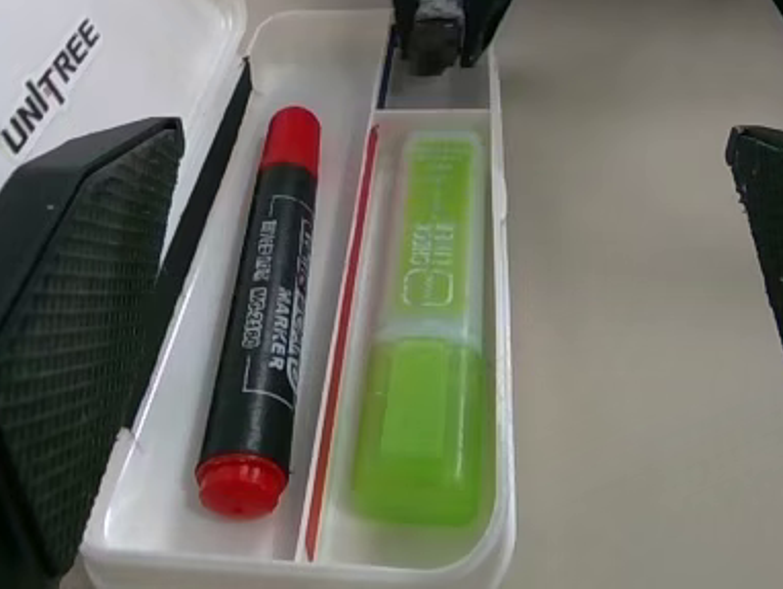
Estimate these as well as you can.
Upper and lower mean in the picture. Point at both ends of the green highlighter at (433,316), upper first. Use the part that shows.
(448,128) and (415,524)
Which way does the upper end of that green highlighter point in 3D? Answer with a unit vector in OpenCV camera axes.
(0.11, -0.76, 0.65)
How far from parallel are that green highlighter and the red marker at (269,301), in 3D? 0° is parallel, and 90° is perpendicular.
6°
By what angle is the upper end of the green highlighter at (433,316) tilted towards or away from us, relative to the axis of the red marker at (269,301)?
Away from us by 1°
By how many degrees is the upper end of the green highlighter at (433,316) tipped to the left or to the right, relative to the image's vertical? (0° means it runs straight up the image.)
To the right by 5°
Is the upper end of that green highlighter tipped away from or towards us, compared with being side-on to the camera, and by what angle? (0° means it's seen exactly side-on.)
Away from us by 42°
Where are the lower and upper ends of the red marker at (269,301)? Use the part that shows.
(236,518) and (298,107)
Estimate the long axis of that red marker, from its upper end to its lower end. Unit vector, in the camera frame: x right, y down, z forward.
(0.00, 0.77, -0.64)
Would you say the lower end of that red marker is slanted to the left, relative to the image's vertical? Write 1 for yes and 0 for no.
1
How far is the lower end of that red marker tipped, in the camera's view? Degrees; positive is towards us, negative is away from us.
41
